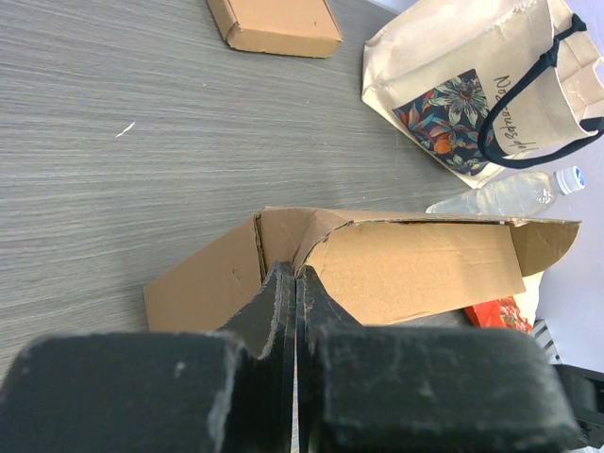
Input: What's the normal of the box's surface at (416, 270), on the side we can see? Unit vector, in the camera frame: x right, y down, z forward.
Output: [0.58, -0.27, -0.77]
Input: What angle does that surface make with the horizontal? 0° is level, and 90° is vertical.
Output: 4°
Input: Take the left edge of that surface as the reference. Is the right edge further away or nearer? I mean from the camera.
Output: Further away
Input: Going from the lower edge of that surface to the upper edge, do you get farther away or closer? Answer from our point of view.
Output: Farther away
